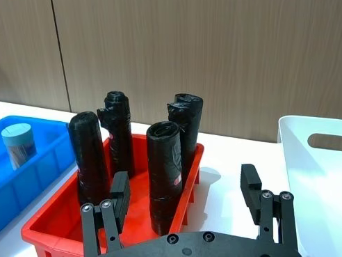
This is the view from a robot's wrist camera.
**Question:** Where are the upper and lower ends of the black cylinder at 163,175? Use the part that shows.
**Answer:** 164,121 and 163,235

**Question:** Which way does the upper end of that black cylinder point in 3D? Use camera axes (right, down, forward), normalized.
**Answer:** x=0.02, y=-0.87, z=-0.49

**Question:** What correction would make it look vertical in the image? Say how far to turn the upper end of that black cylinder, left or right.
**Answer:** Turn it 1 degree left

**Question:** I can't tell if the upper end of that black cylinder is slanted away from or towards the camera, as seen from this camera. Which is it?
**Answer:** Towards the camera

